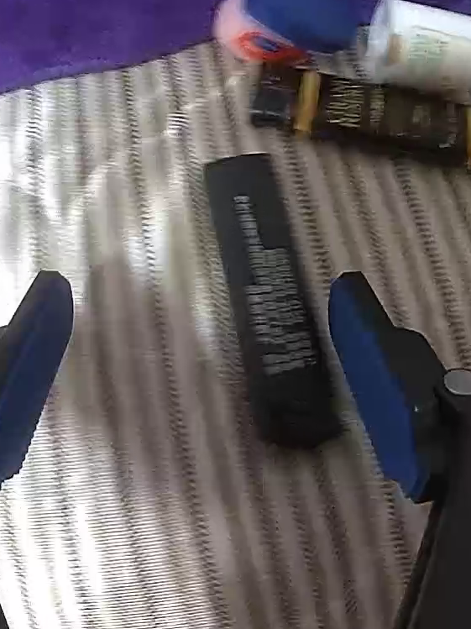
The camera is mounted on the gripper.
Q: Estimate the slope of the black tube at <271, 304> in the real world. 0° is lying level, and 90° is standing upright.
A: 2 degrees
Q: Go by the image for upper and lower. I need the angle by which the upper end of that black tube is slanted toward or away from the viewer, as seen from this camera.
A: Away by 15 degrees
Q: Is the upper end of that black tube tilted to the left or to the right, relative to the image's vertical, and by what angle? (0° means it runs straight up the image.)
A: Left by 11 degrees
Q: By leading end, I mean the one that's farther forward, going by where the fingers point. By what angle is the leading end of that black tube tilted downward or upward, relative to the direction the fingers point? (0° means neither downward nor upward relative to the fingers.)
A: Up by 42 degrees
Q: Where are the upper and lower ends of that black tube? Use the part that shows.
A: <240, 154> and <299, 452>
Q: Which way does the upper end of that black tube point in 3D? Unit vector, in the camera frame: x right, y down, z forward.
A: [-0.17, -0.96, 0.23]
